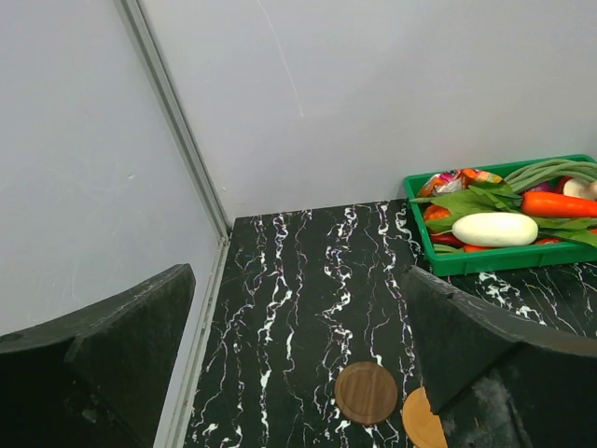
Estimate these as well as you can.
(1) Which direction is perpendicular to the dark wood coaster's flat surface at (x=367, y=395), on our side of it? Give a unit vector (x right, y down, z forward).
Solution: (-0.16, -0.73, -0.67)
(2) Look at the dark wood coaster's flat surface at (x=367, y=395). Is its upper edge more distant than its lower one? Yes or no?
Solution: yes
